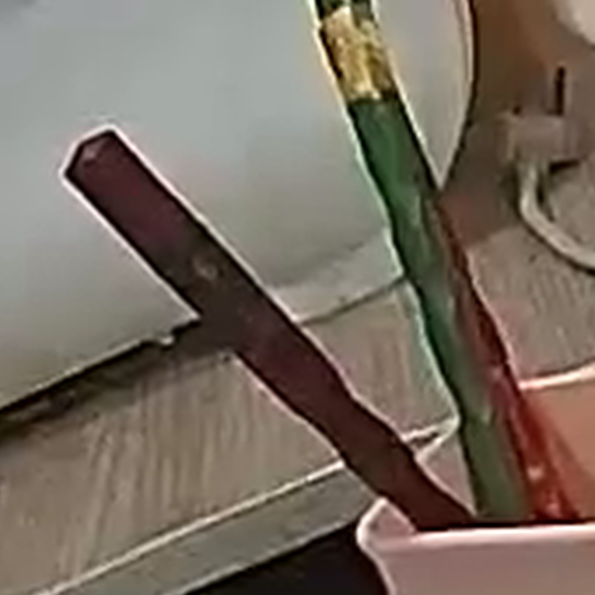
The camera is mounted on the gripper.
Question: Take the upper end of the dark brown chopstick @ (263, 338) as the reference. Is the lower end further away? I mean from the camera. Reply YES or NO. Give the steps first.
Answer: Ends: lower (451, 532); upper (79, 144)
Axis, upper to lower (right, down, forward): x=0.65, y=0.68, z=0.34
Result: YES

